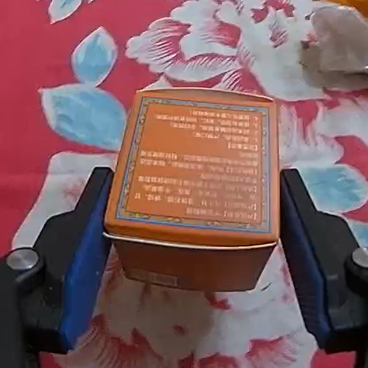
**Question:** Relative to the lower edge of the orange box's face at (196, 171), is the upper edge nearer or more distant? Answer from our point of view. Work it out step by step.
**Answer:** Normal (right, down, forward): x=0.01, y=-0.47, z=-0.88
Result: more distant

